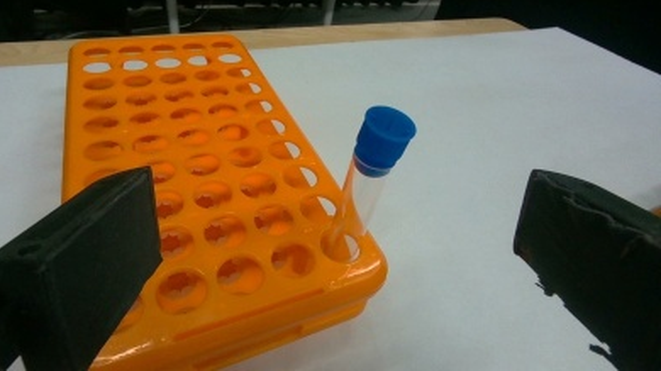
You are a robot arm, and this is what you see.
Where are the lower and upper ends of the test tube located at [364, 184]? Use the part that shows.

[334, 260] and [394, 108]

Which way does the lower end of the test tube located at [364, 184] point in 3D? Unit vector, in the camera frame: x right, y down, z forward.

[-0.19, 0.64, 0.75]

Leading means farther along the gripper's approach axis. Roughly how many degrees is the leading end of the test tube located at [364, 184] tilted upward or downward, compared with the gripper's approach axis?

down by 60 deg

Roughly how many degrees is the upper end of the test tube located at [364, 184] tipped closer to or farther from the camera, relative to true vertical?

closer by 5 deg

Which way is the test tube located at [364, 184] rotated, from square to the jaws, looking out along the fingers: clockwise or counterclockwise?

CW

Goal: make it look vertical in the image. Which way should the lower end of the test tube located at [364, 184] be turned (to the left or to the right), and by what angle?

turn it right by 22 deg

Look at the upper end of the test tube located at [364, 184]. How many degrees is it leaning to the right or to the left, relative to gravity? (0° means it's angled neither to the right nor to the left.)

right by 2 deg

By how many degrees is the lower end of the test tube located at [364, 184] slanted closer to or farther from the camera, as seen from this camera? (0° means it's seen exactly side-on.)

farther by 49 deg

